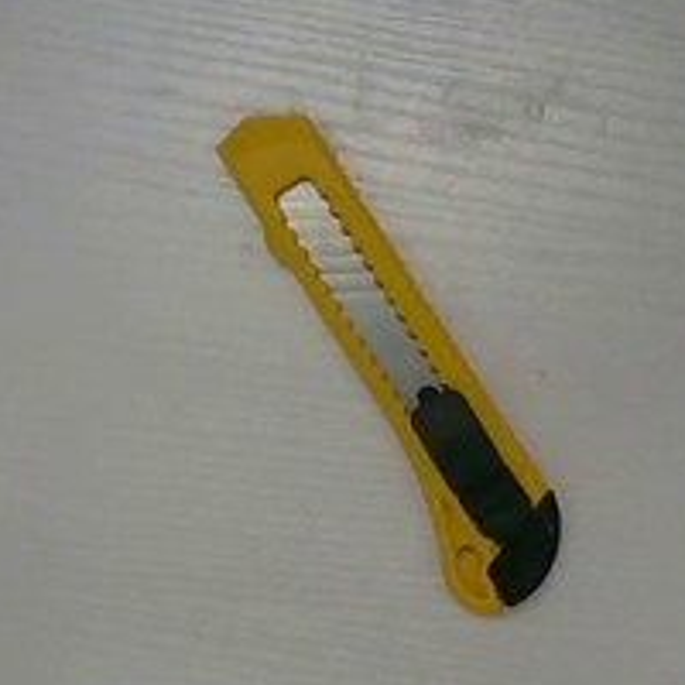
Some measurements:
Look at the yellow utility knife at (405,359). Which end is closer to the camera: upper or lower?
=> The lower end.
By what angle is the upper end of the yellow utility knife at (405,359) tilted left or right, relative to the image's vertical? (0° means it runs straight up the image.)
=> 31° left.
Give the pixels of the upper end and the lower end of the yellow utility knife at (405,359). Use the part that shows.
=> (257,114) and (543,588)
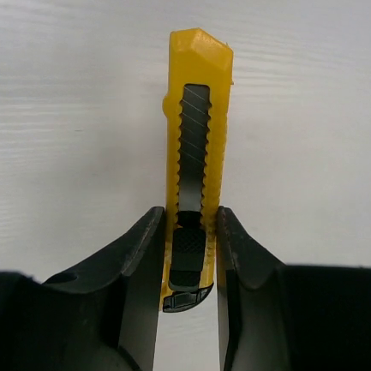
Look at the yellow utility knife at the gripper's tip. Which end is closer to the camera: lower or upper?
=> The upper end.
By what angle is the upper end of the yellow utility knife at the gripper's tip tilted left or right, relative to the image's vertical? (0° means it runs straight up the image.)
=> 3° right.
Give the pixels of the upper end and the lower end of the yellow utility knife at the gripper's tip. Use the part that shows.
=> (202,28) and (186,312)
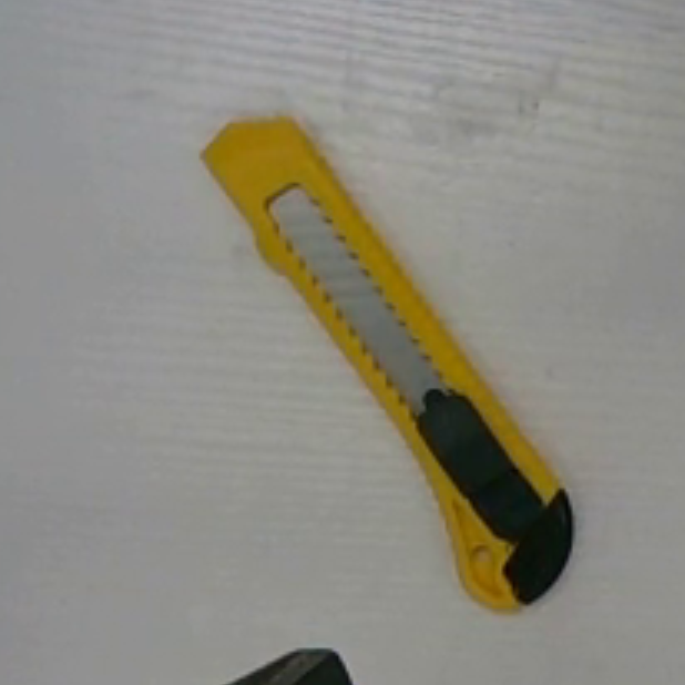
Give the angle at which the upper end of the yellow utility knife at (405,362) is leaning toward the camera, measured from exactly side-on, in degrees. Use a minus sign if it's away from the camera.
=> -8
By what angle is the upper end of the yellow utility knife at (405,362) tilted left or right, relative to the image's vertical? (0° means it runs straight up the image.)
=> 36° left.
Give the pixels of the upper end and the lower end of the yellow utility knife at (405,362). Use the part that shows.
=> (232,123) and (564,580)
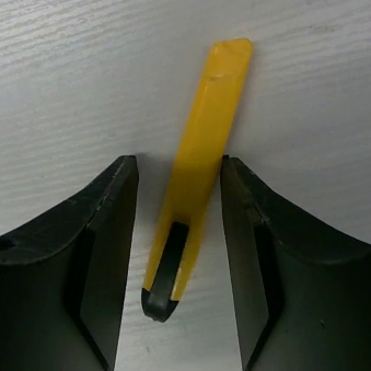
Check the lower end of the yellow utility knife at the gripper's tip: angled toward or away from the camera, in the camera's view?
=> Away from the camera.
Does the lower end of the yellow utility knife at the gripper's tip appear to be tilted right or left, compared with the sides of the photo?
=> Left.
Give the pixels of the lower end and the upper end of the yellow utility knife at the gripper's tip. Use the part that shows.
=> (155,319) and (233,35)
